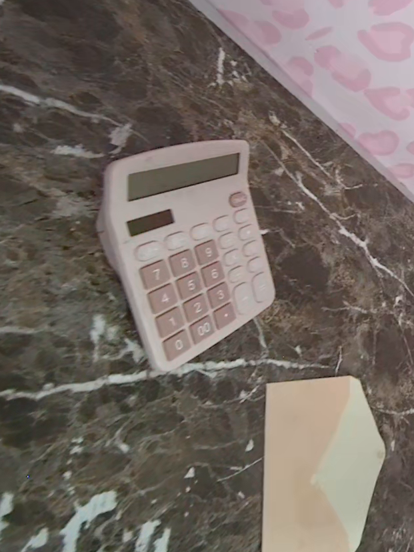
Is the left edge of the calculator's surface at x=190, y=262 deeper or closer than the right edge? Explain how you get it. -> Normal (right, down, forward): [0.66, -0.04, -0.75]
Result: closer
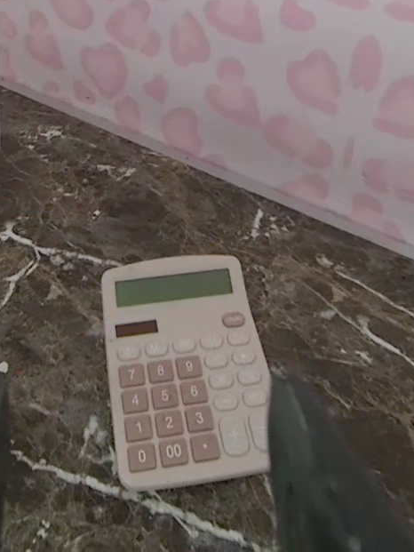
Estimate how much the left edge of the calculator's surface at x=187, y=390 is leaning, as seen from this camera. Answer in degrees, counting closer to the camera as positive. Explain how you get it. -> Normal (right, down, forward): [0.09, -0.57, -0.82]
Result: 5
